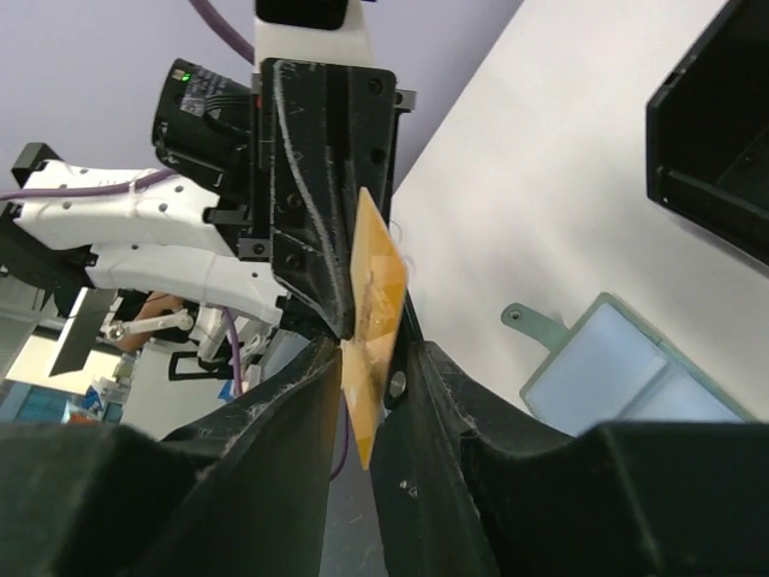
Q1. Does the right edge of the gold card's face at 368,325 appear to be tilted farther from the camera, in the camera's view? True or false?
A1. false

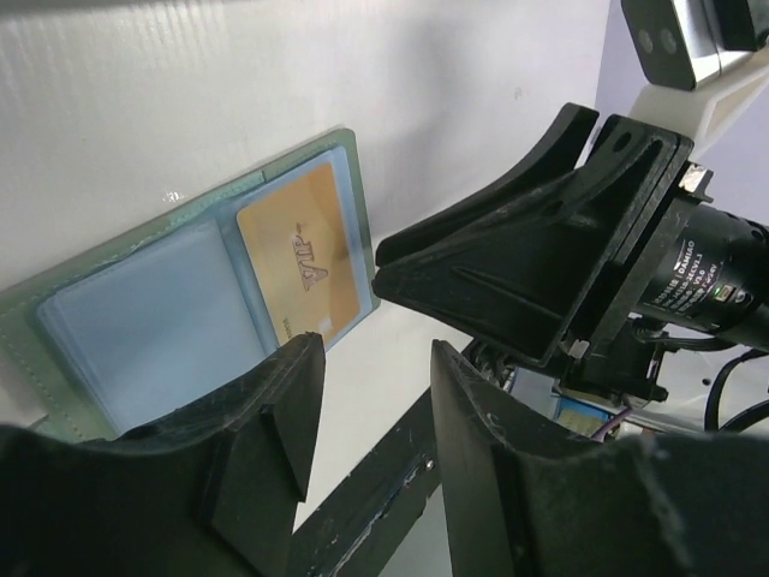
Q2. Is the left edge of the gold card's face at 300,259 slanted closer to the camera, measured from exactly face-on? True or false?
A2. true

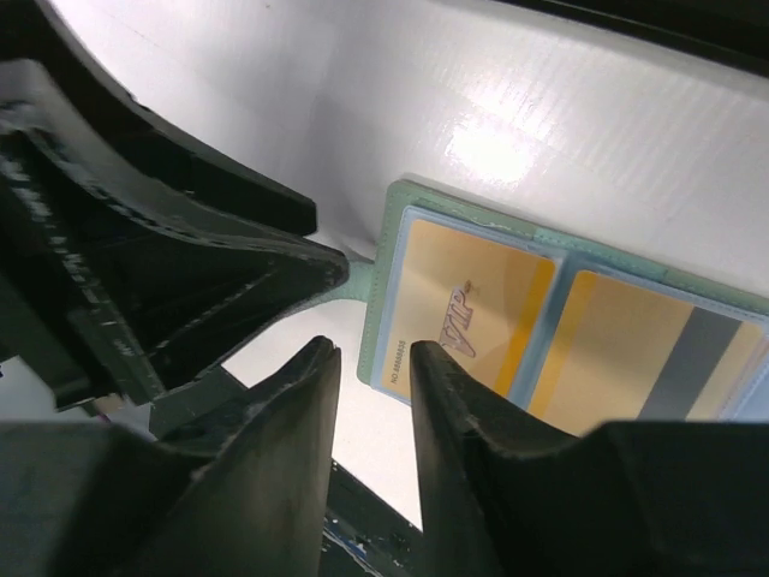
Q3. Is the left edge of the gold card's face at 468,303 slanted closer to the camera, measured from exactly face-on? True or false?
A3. false

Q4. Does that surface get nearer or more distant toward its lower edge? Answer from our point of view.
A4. more distant

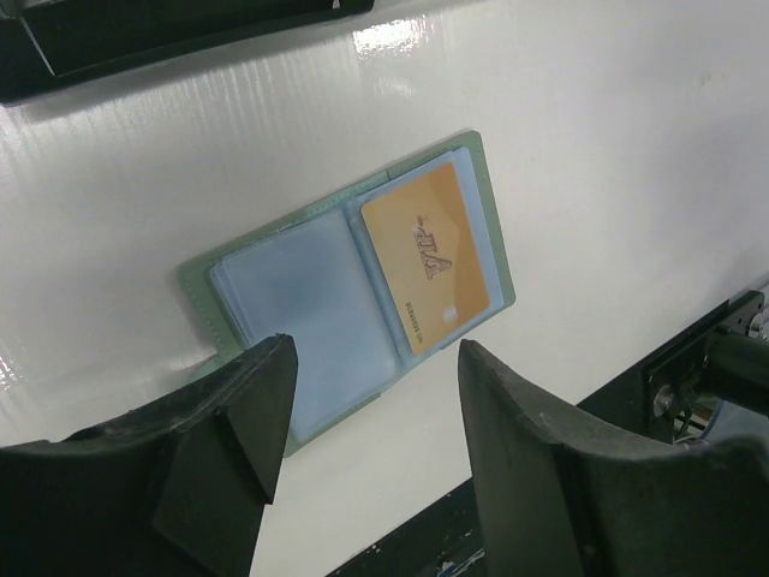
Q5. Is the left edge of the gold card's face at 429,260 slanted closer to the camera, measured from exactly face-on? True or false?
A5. true

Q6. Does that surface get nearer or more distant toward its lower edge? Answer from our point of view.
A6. more distant

